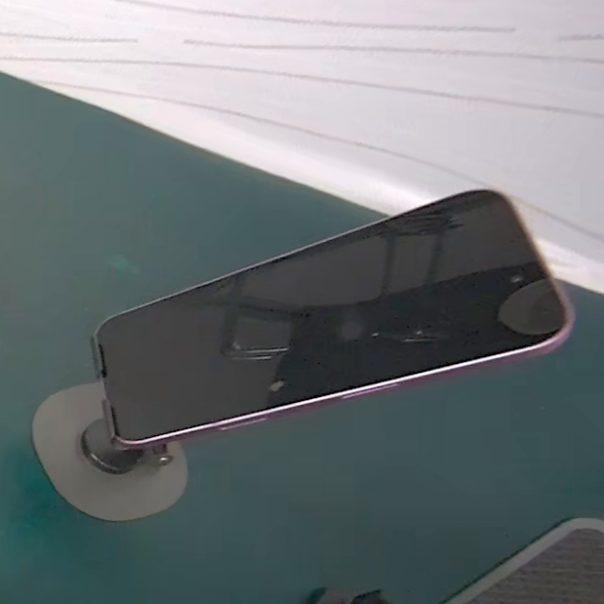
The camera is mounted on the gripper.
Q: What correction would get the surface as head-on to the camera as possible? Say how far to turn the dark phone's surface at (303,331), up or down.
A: turn it down by 29°
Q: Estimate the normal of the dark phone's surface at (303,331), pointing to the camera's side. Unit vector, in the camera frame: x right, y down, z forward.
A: (-0.12, -0.50, -0.86)
